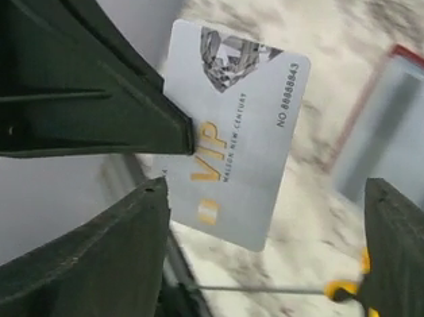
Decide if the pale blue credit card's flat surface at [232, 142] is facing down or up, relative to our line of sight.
down
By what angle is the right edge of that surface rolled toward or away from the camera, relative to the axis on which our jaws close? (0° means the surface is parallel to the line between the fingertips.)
toward the camera by 18°
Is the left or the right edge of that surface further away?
the left edge
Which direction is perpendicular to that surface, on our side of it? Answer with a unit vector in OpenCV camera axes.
x=-0.44, y=0.33, z=-0.84
